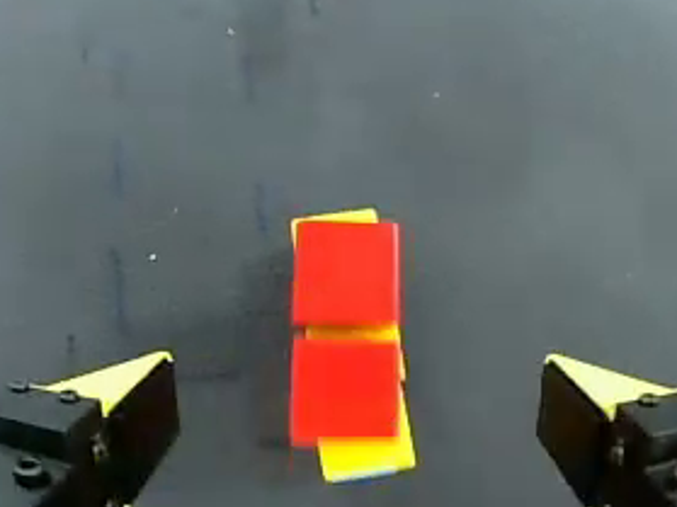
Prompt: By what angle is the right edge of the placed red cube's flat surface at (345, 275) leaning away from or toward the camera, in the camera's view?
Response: 0 degrees.

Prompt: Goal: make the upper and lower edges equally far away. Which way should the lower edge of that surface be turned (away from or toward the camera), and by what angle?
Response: Turn it 11 degrees away from the camera.

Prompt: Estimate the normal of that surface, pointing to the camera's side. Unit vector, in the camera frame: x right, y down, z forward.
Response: [-0.01, -0.24, -0.97]

